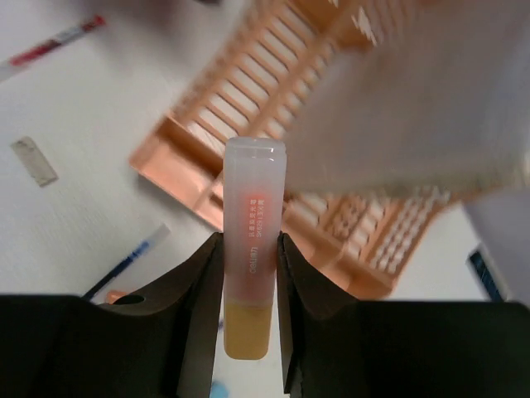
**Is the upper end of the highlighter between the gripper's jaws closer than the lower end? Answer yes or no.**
yes

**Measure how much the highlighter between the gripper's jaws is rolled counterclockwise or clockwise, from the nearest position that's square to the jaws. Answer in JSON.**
{"direction": "clockwise", "degrees": 2}

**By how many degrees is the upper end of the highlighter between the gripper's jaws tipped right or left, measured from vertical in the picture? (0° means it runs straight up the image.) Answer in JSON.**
{"direction": "right", "degrees": 2}

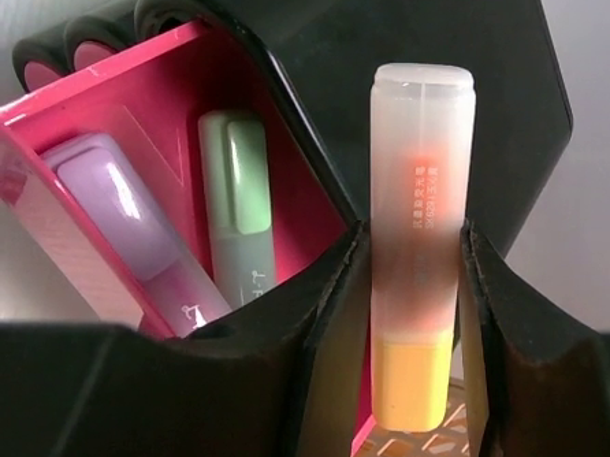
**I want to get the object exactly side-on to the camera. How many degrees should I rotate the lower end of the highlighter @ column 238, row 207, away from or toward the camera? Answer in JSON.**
{"turn": "toward", "degrees": 6}

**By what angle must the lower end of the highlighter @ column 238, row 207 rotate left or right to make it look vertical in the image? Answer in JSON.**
{"turn": "left", "degrees": 7}

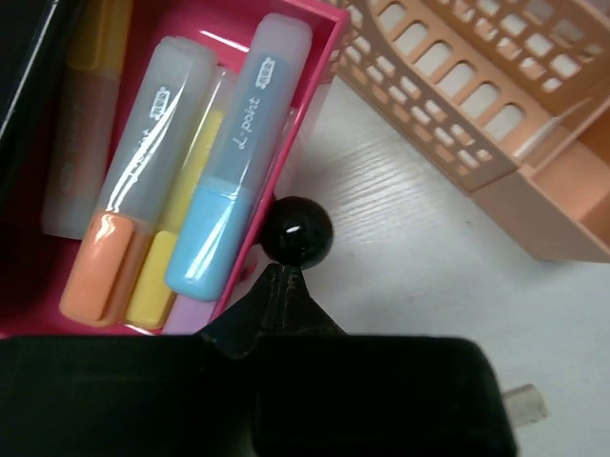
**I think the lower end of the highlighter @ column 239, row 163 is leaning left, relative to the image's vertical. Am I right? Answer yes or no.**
yes

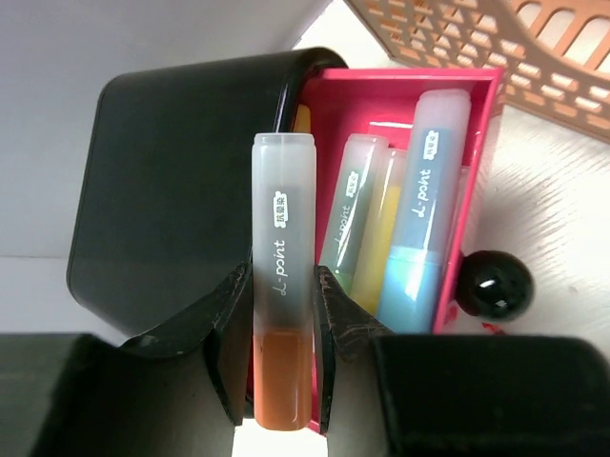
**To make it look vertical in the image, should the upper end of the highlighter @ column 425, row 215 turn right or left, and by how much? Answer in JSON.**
{"turn": "left", "degrees": 12}

